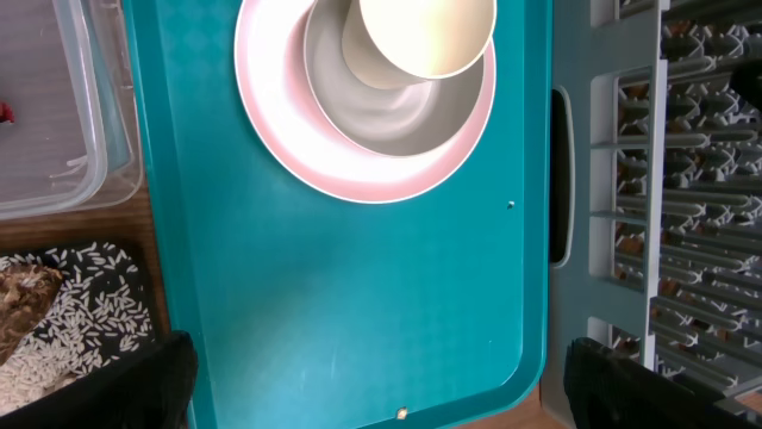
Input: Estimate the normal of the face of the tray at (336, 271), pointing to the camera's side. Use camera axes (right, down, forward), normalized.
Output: (0.31, 0.14, -0.94)
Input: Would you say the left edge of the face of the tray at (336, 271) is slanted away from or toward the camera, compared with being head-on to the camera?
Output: Toward.
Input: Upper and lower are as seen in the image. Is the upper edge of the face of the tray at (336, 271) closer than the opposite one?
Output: Yes.
